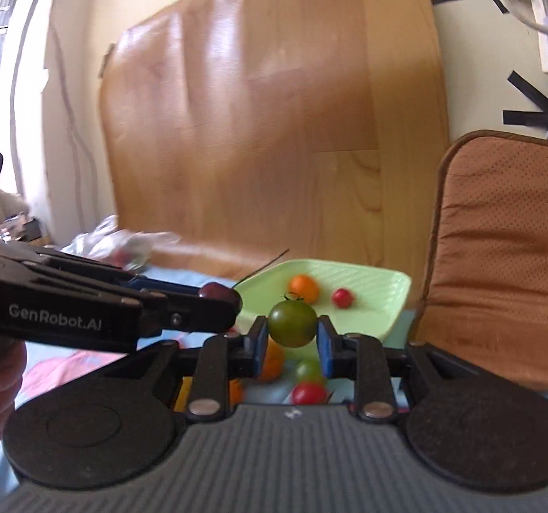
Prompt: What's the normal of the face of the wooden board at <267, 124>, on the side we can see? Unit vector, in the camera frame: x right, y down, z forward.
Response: x=-0.54, y=0.38, z=-0.75

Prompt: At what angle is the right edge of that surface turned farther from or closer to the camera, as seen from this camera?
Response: 34° closer to the camera.

